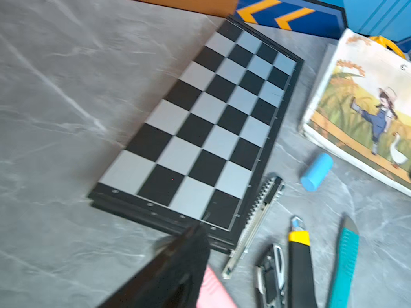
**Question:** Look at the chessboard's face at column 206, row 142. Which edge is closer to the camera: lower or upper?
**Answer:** Lower

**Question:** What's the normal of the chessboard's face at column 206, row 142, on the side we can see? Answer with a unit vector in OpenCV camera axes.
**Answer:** x=0.18, y=-0.34, z=-0.92

